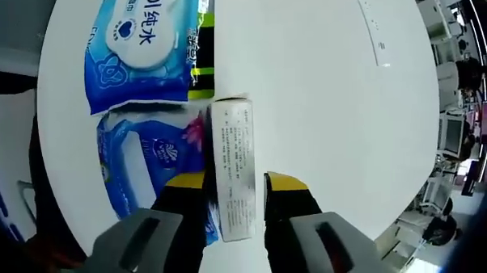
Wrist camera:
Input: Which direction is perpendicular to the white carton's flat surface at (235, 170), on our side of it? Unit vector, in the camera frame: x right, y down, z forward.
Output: (0.26, 0.18, -0.95)
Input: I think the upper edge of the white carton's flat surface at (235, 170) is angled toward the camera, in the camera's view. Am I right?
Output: yes
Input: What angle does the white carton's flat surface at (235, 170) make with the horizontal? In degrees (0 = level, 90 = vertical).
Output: 3°
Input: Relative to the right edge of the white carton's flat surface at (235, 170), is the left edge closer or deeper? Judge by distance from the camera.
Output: closer
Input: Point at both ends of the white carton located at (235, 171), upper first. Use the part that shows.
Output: (230, 99) and (241, 241)
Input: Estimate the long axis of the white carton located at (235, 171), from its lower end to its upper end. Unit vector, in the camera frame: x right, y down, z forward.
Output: (-0.06, -0.98, -0.20)
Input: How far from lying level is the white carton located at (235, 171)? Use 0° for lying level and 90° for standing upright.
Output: 1°
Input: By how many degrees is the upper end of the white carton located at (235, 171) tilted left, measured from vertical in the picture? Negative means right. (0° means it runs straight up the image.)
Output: 4
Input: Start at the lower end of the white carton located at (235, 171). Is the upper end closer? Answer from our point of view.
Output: yes
